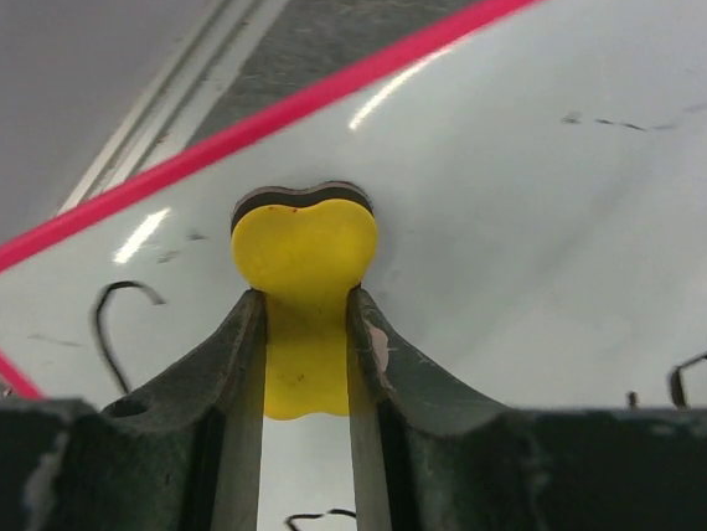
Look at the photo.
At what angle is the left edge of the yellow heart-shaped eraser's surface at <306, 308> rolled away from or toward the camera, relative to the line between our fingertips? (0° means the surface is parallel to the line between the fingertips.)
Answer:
Toward by 3°
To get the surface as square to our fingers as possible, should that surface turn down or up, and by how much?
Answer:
Turn it down by 32°
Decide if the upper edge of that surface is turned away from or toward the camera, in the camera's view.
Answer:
Toward
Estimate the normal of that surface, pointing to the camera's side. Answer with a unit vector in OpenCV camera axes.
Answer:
x=0.12, y=0.36, z=-0.92
